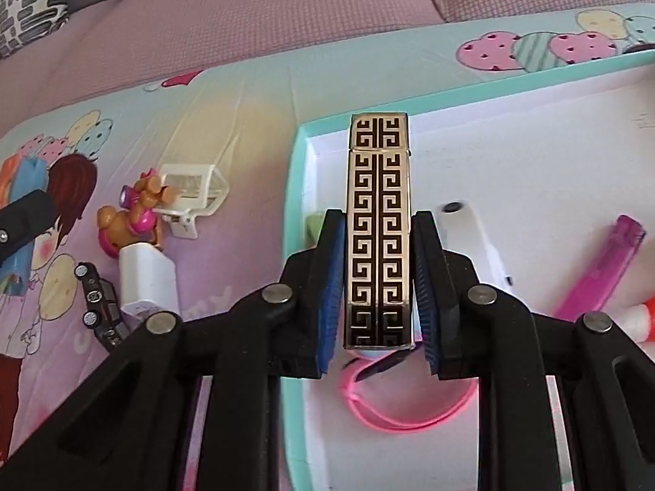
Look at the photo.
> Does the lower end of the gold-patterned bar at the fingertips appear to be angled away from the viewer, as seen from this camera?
no
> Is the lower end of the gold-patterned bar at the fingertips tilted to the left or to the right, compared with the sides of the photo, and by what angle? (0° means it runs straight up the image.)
right by 1 degree
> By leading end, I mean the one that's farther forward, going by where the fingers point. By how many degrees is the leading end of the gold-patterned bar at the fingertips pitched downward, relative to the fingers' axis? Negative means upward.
-41
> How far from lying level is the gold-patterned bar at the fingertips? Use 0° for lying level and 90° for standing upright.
10 degrees
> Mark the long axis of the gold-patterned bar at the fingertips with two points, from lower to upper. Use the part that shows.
(380, 349) and (376, 113)
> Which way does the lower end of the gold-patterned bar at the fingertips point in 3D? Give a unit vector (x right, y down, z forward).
x=-0.04, y=0.96, z=-0.27
